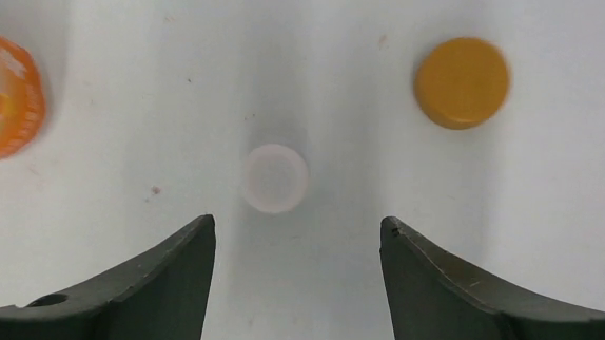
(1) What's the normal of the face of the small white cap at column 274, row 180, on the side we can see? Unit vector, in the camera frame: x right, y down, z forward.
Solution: [-0.14, -0.02, -0.99]
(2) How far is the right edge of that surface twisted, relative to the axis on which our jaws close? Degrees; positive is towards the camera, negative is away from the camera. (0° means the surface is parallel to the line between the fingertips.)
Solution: 8
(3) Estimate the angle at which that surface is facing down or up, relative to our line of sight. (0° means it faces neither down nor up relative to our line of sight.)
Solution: 0 degrees.
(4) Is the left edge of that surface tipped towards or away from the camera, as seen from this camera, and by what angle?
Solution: 12 degrees away.
